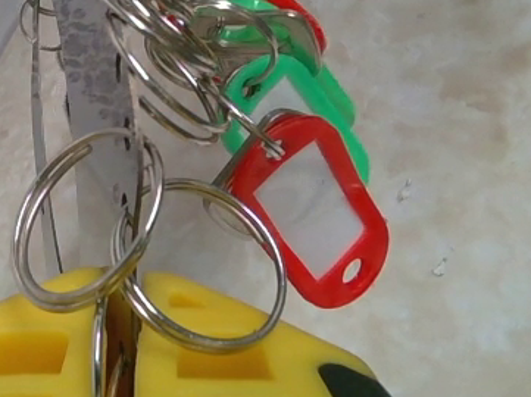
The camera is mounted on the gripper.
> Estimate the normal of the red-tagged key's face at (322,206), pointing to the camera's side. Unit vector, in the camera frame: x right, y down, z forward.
x=0.53, y=0.34, z=-0.78
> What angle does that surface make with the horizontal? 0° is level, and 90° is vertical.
74°.
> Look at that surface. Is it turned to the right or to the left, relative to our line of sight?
Right.
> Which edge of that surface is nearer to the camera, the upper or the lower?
Upper.
